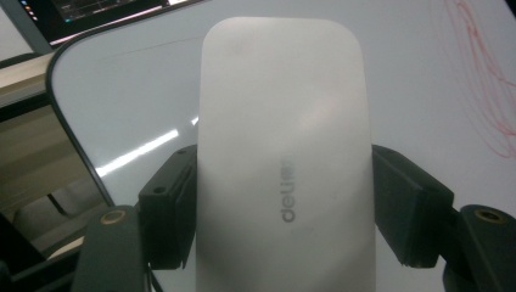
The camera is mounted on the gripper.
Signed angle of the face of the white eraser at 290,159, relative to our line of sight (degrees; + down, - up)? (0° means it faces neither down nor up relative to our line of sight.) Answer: -10
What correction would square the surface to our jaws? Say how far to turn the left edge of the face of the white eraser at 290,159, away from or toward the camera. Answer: turn it away from the camera by 2°
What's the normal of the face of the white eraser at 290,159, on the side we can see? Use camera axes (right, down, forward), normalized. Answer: (0.03, -0.22, -0.97)
